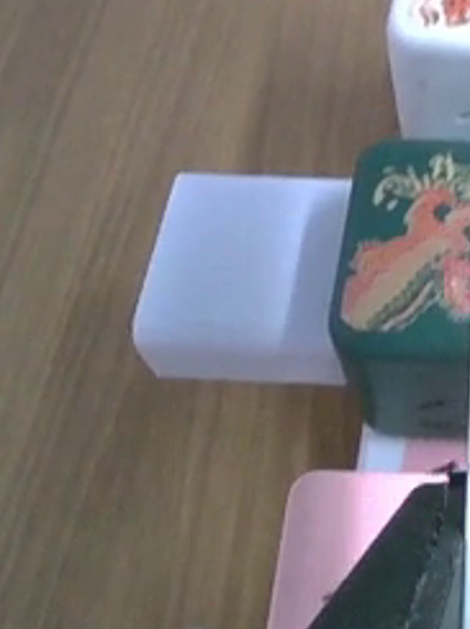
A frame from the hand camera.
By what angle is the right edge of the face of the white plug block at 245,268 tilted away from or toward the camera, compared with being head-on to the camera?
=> 14° toward the camera.
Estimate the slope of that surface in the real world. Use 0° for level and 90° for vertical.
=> 1°.
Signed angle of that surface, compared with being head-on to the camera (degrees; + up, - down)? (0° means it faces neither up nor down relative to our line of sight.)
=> 29
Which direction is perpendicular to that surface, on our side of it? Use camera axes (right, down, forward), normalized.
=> x=-0.22, y=-0.43, z=-0.87
